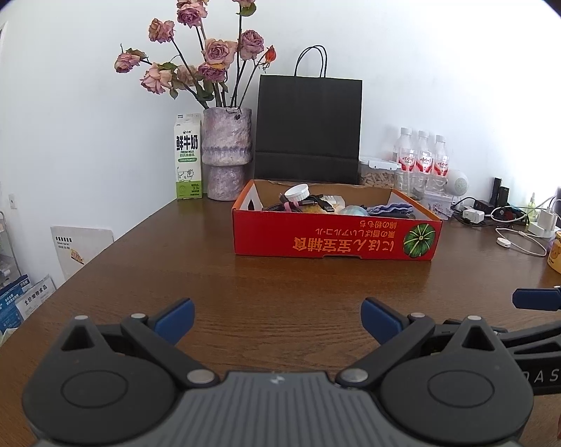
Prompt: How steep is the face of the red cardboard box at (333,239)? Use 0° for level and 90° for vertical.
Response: 87 deg

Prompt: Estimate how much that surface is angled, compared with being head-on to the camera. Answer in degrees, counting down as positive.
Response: 27

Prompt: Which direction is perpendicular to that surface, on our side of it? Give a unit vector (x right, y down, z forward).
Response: [-0.02, 0.39, -0.92]

